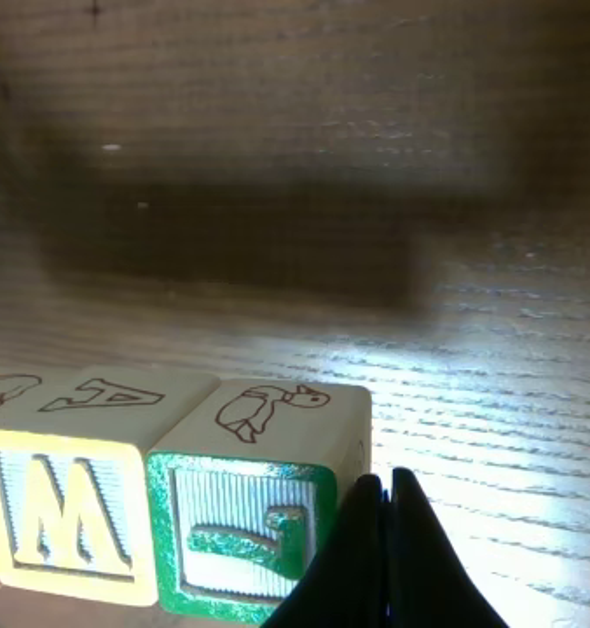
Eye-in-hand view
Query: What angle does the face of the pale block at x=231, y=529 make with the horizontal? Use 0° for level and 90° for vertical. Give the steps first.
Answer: Normal (right, down, forward): x=-0.29, y=0.22, z=-0.93
Up: x=-0.38, y=0.24, z=-0.89
Result: 6°
